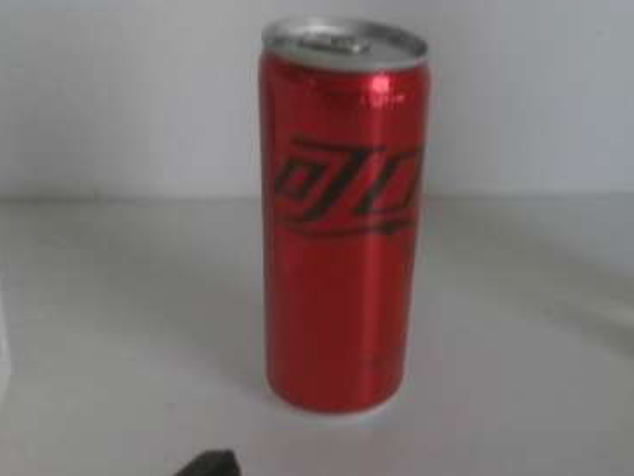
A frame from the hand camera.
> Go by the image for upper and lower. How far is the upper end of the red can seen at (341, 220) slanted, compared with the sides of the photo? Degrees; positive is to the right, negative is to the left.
2
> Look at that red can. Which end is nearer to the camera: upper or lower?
upper
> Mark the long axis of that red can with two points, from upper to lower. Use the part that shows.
(350, 18) and (333, 412)
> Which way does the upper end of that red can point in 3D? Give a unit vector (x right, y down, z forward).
(0.02, -0.85, -0.52)
